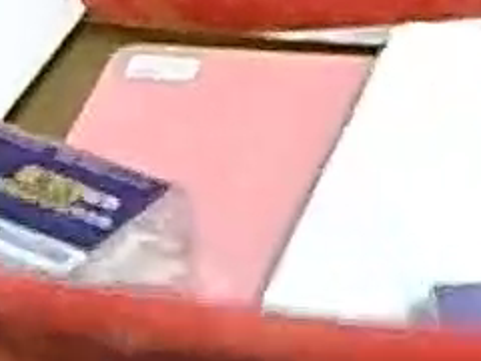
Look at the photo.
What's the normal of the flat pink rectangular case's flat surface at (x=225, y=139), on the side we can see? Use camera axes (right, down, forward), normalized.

(-0.15, -0.76, -0.63)

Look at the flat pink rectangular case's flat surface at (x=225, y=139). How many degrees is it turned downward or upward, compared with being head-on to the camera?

52 degrees up.

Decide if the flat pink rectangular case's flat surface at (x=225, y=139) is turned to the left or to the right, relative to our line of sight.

Left.

